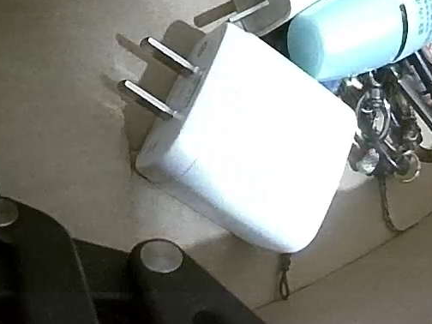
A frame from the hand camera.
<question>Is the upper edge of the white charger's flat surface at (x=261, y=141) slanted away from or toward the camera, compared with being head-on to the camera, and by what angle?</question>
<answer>6 degrees away from the camera</answer>
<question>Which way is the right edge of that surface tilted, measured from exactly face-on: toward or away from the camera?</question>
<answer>Away from the camera</answer>
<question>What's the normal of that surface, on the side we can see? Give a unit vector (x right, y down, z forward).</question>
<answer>x=0.45, y=-0.05, z=-0.89</answer>
